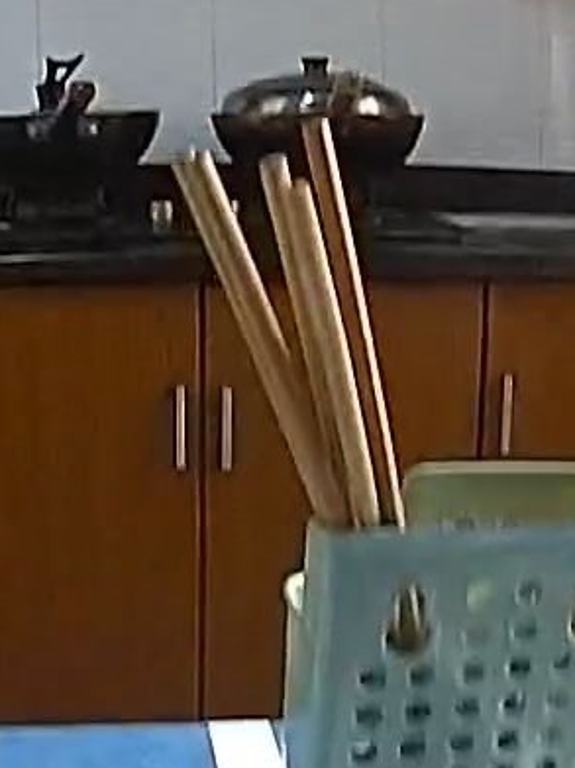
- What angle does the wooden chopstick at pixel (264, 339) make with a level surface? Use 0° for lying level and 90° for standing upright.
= 59°
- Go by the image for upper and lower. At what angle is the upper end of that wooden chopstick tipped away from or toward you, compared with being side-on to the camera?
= toward by 31°
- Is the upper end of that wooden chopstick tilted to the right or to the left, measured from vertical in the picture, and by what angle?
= left by 22°
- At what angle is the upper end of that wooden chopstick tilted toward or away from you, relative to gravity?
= toward by 24°
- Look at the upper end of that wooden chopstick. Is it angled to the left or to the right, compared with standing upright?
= left
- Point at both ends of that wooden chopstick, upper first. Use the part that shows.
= (187, 153) and (337, 527)
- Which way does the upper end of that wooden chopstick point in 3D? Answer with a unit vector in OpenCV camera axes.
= (-0.31, -0.79, -0.54)
